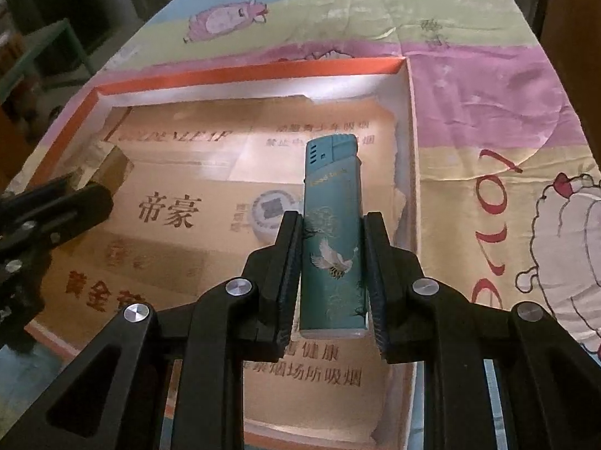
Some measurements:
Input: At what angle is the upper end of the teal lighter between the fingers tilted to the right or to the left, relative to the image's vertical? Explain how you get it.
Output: Ends: upper column 333, row 134; lower column 332, row 338
Result: 0°
